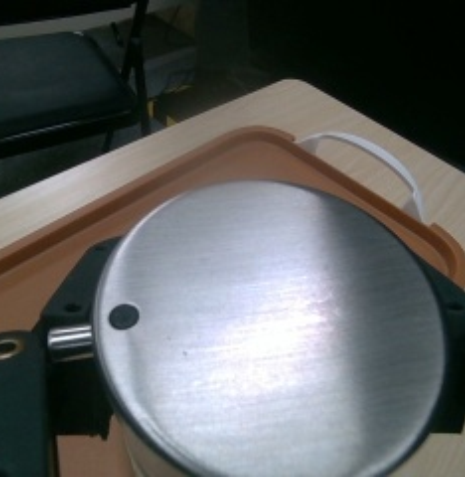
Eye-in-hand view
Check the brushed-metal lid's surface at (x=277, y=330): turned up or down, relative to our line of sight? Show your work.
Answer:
Normal (right, down, forward): (0.06, -0.64, -0.76)
Result: up
